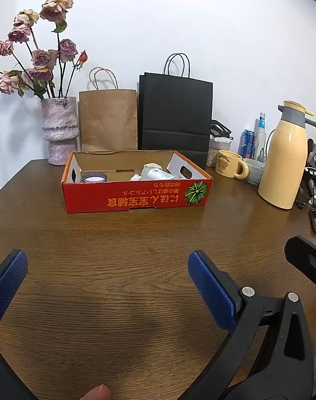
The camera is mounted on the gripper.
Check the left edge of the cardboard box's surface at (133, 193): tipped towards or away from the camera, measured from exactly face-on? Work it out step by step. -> Normal (right, down, forward): [0.31, 0.55, -0.78]
Result: towards the camera
